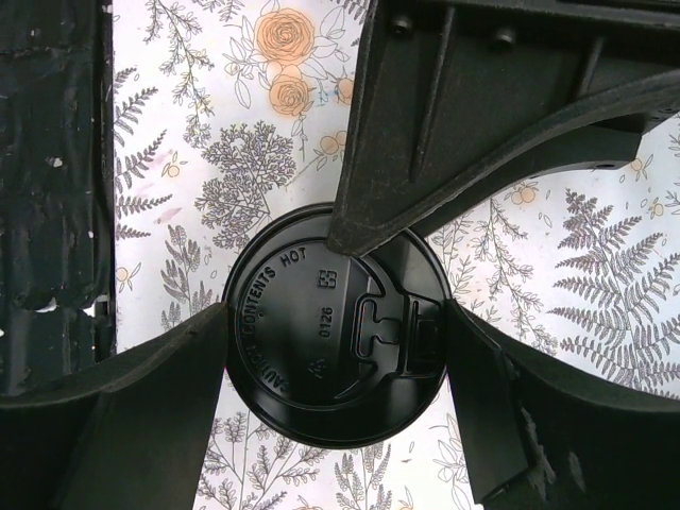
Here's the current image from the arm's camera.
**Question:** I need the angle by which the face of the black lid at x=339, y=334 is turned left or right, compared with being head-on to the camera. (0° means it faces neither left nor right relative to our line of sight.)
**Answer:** 0 degrees

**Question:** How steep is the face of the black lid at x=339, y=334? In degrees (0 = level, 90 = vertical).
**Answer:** 3 degrees

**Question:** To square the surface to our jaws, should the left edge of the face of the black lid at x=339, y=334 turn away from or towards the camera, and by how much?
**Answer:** 0 degrees

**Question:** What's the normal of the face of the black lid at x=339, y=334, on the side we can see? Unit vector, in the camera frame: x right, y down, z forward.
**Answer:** (0.00, -0.05, -1.00)

